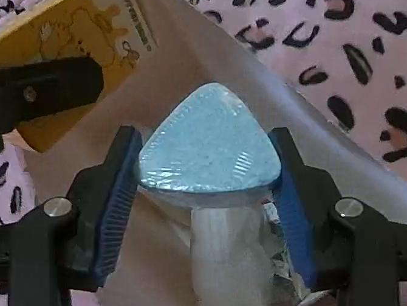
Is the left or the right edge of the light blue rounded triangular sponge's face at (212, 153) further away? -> Left.
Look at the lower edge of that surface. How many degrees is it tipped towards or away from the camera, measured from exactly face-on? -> Towards by 28°.
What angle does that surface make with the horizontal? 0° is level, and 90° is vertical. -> 8°.
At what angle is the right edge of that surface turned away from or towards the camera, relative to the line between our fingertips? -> Towards by 11°.
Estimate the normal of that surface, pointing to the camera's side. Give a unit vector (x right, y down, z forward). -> (-0.18, -0.47, -0.86)
